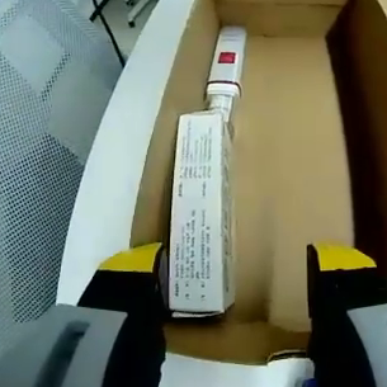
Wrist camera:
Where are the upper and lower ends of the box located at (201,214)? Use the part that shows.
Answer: (203,111) and (202,316)
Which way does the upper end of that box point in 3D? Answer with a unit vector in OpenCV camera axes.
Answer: x=0.03, y=-0.95, z=0.30
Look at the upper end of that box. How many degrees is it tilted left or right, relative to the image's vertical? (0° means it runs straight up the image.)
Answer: 0 deg
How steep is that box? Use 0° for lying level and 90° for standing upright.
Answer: 1 deg
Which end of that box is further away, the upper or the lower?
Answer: Upper
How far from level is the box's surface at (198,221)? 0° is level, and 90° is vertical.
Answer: 2 deg
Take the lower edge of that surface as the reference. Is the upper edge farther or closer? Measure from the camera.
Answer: Farther
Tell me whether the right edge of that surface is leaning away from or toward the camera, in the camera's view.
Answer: Toward
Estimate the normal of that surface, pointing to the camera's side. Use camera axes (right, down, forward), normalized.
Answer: x=-0.21, y=-0.31, z=-0.93
